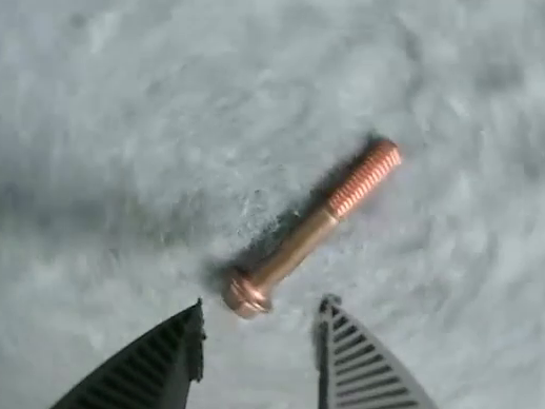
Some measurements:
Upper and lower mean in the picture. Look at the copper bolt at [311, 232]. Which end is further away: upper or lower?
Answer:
Lower
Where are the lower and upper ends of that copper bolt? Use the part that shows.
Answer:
[233, 311] and [396, 146]
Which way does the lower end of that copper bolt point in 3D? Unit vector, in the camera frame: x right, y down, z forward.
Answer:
x=-0.66, y=0.72, z=0.24
